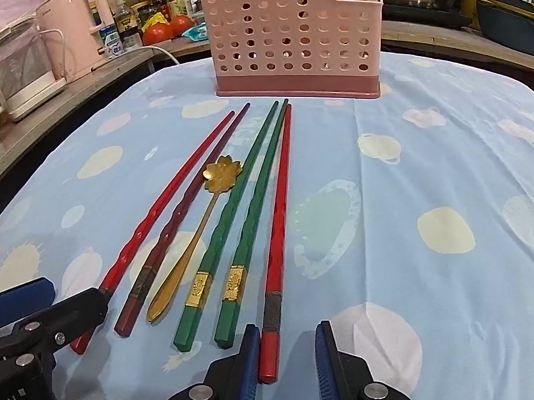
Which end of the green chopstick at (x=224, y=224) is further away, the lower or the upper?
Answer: upper
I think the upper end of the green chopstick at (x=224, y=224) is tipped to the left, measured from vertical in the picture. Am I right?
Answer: no
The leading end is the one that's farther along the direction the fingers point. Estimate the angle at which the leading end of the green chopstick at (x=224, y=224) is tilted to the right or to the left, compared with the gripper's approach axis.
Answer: 10° right
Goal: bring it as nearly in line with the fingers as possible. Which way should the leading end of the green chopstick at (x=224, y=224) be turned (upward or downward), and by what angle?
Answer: turn it 37° down
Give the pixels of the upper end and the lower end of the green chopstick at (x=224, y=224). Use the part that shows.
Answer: (x=277, y=101) and (x=179, y=350)
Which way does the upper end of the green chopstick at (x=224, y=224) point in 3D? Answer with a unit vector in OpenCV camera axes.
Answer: [0.19, -0.65, 0.73]
